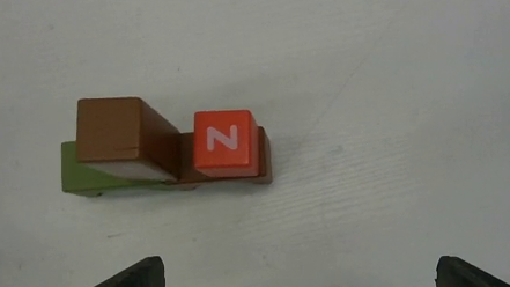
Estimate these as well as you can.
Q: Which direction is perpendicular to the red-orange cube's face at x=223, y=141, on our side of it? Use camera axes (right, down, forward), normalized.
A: (-0.13, -0.22, -0.97)
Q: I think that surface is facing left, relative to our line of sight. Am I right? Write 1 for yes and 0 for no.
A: 1
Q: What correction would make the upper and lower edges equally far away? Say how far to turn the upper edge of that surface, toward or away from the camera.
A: turn it 13° toward the camera
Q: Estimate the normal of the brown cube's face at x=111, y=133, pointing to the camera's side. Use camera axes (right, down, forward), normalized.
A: (-0.13, -0.22, -0.97)
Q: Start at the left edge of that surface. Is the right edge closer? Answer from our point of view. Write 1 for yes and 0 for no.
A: 1
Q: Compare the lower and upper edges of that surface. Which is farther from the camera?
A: upper
